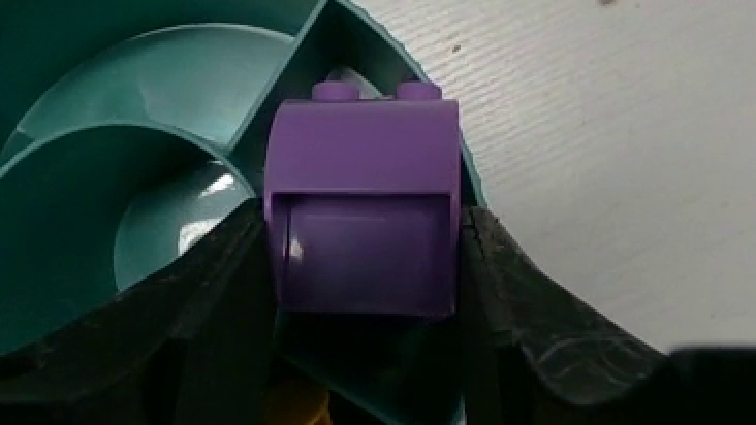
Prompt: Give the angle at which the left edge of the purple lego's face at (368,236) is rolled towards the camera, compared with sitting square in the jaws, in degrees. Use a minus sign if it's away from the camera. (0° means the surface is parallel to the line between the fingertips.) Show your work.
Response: Normal (right, down, forward): [-0.10, 0.16, -0.98]
Line between the fingertips: [1.00, 0.00, -0.03]
Result: -3

